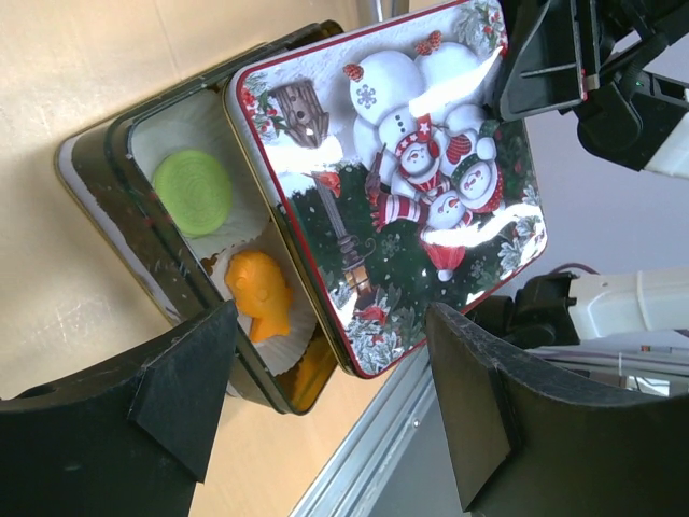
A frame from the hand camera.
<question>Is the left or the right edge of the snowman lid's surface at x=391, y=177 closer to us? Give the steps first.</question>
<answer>Normal (right, down, forward): x=0.45, y=0.11, z=-0.89
Result: Left.</answer>
